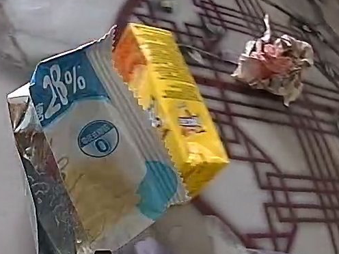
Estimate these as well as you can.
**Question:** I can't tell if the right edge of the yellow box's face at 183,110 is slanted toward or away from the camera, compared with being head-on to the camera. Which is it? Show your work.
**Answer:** Normal (right, down, forward): [0.46, -0.57, -0.68]
Result: away

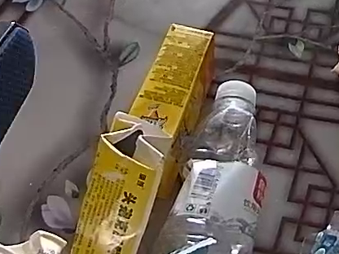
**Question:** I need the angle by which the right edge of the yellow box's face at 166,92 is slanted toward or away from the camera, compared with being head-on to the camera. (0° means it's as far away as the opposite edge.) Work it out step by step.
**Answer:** Normal (right, down, forward): [-0.06, -0.47, -0.88]
Result: toward by 4 degrees

